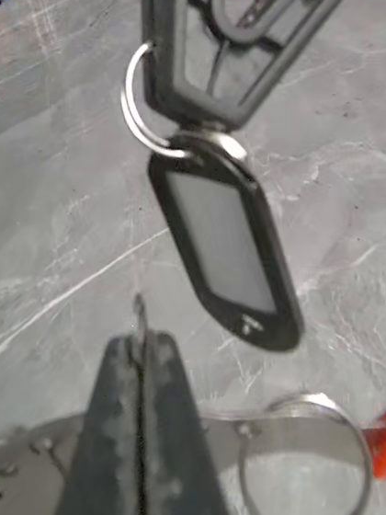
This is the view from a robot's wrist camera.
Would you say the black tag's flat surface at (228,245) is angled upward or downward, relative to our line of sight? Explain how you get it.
Normal (right, down, forward): (-0.36, 0.77, -0.53)
Result: Downward
